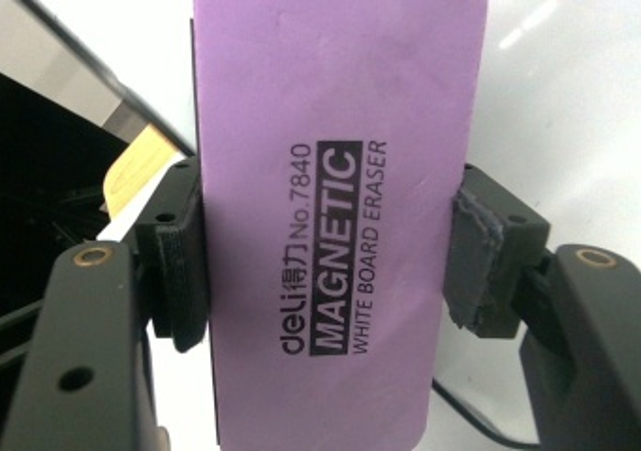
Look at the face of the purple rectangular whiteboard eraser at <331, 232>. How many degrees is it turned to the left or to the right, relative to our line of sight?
10° to the right

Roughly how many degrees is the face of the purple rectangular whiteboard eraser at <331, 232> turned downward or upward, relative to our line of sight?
17° downward

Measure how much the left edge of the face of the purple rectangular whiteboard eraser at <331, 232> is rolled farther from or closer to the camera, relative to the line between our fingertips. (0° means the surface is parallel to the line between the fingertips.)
4° closer to the camera

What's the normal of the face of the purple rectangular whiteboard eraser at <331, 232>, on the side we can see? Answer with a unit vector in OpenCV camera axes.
(0.13, 0.27, -0.95)

